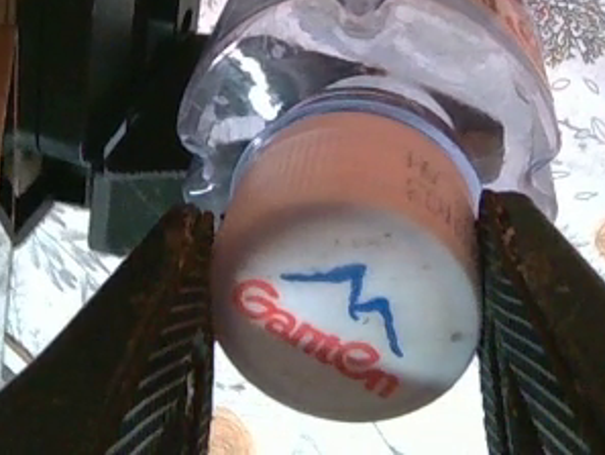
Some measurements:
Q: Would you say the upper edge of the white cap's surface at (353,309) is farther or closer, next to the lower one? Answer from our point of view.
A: Closer
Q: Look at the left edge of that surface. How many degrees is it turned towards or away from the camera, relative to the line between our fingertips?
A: 3° away
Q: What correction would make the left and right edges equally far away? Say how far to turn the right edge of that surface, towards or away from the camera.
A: Turn it 3° away from the camera
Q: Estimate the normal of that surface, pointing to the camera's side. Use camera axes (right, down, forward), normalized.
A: (-0.09, 0.53, -0.84)
